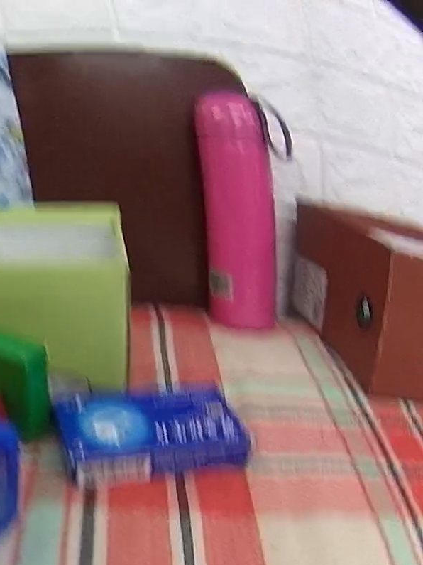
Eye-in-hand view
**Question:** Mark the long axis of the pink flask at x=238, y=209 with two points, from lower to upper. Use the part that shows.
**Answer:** x=245, y=328 and x=218, y=91

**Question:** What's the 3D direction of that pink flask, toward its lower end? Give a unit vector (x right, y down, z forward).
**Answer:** x=0.01, y=0.98, z=0.22

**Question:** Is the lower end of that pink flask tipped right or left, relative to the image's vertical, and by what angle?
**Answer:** 7 degrees right.

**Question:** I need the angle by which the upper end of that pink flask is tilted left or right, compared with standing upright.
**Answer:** 7 degrees left.

